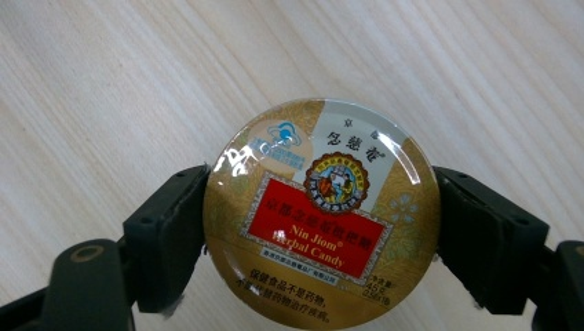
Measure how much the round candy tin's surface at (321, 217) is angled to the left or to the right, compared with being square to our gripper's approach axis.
To the left by 1 degree.
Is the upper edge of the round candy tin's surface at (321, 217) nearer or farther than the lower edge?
Nearer.
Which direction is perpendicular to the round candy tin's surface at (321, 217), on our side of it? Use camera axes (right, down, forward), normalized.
x=-0.01, y=0.12, z=-0.99
